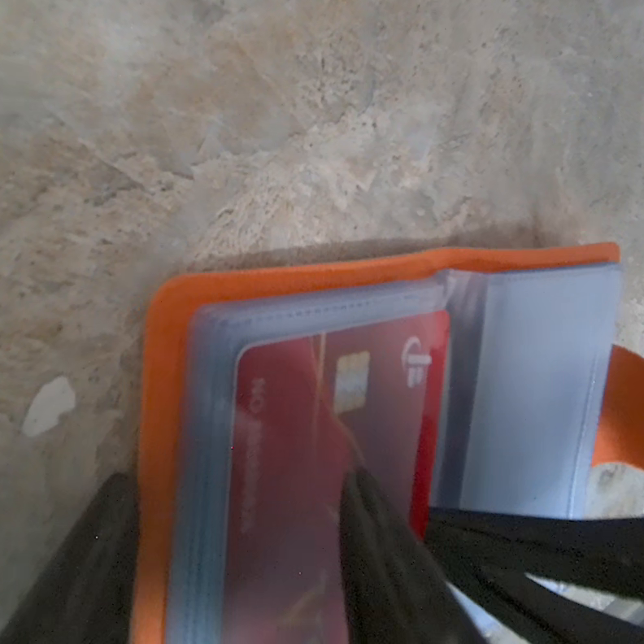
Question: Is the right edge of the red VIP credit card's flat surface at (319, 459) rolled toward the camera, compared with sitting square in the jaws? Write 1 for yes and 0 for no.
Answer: 0

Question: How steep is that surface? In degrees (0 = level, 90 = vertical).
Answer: 3 degrees

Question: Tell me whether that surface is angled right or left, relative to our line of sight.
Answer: Right

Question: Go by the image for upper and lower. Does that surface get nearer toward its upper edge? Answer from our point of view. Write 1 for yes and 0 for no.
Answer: 1

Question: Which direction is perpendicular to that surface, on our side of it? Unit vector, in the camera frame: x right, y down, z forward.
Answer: [0.61, 0.31, -0.73]

